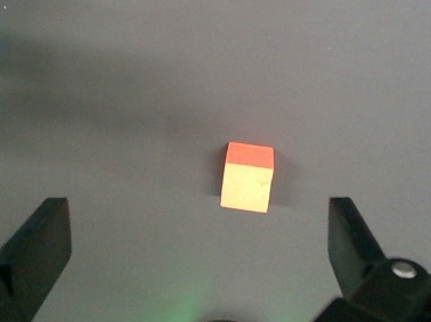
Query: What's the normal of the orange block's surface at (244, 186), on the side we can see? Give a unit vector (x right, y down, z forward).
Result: x=-0.08, y=0.43, z=-0.90
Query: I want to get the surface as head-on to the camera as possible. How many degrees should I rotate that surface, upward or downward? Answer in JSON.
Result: {"turn": "up", "degrees": 29}
